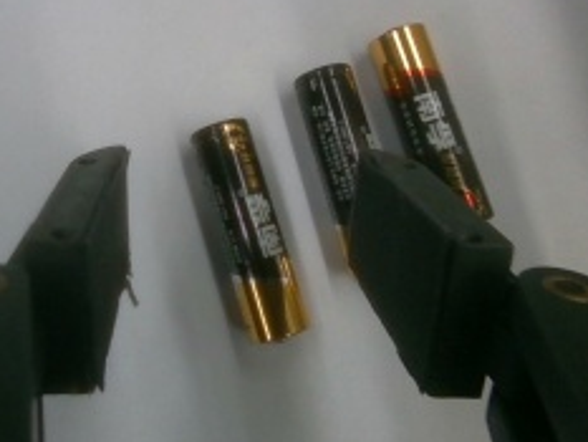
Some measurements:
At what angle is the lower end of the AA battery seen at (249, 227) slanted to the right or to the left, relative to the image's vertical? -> 17° right.
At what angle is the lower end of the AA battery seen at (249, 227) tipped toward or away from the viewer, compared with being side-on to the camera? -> 0°.
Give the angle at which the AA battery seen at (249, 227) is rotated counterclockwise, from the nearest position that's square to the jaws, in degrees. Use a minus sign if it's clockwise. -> 19
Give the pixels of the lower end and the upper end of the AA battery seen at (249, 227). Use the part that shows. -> (283, 338) and (216, 123)
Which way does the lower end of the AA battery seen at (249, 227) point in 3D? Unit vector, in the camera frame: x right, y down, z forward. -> x=0.30, y=0.95, z=0.02
